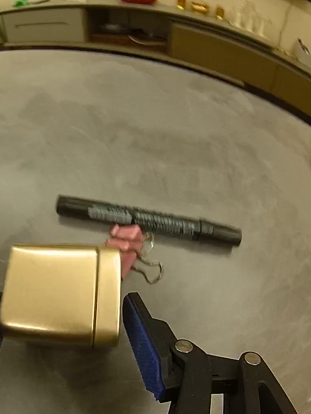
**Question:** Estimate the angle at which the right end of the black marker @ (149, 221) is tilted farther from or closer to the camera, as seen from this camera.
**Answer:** 6° farther from the camera.

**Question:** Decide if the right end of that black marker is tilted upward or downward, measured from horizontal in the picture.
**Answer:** Downward.

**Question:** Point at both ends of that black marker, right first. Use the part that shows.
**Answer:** (241, 240) and (56, 204)

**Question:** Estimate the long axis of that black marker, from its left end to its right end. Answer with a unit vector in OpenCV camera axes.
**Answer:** (0.98, 0.18, 0.10)

